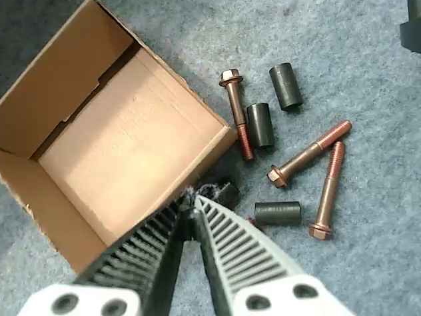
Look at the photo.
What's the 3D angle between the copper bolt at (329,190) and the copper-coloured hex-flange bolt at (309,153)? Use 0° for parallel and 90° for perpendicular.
38°.
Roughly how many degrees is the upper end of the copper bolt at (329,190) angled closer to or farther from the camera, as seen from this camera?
Farther by 6°.
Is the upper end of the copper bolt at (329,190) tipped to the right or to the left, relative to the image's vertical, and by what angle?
Right by 12°.
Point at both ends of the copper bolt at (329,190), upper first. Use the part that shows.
(340,141) and (319,239)
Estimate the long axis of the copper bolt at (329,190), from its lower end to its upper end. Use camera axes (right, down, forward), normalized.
[0.25, -0.96, 0.11]
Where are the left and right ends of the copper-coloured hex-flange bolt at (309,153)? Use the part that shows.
(272,182) and (350,122)
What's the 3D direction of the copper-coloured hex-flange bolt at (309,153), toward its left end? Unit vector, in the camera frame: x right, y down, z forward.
[-0.79, 0.61, 0.02]
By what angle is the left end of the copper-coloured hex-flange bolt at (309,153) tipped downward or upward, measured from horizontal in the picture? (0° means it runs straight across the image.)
Down by 38°.
